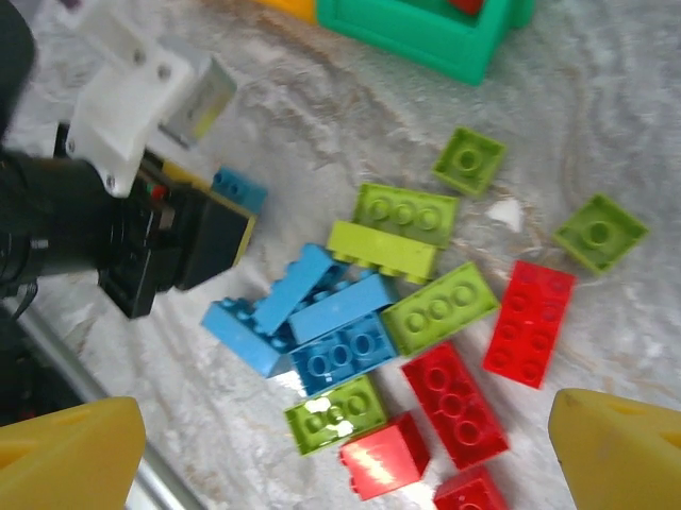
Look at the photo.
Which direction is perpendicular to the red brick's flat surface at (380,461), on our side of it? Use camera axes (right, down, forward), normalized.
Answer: (-0.36, -0.09, -0.93)
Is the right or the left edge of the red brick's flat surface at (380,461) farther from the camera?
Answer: the left edge
